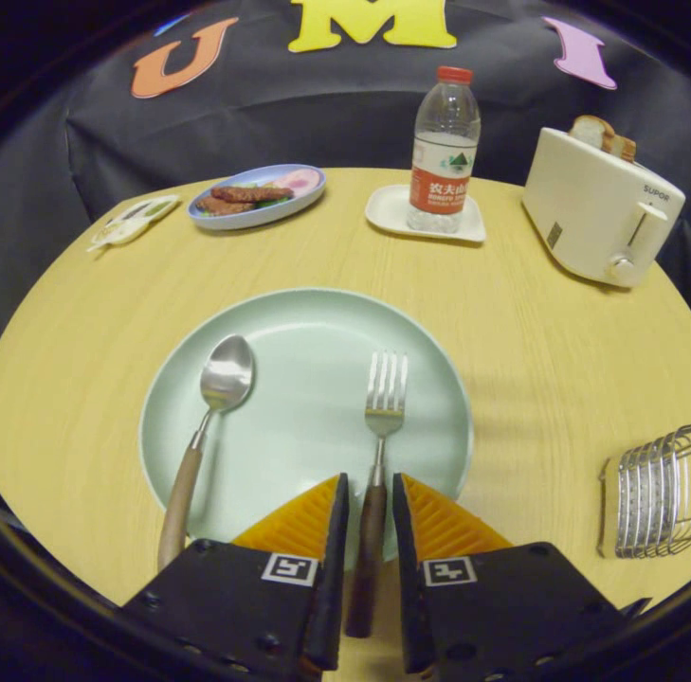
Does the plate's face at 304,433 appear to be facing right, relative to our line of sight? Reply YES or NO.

NO

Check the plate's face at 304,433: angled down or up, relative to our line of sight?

up

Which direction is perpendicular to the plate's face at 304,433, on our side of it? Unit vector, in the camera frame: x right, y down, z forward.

x=-0.08, y=-0.56, z=-0.82

